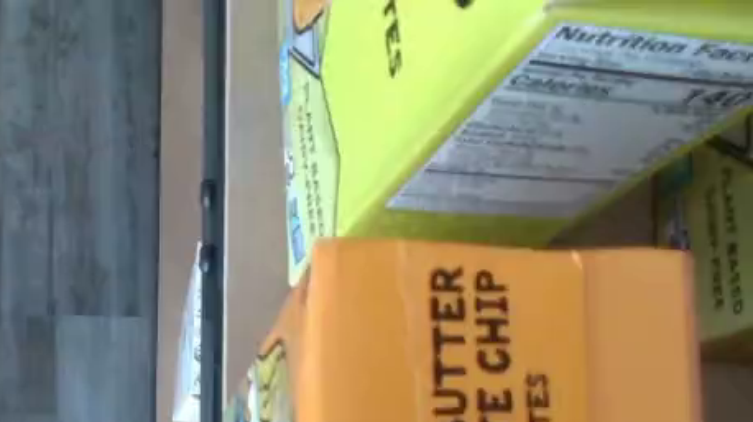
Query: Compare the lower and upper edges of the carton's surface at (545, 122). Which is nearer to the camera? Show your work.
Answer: Normal (right, down, forward): x=0.02, y=0.95, z=-0.33
Result: The upper edge
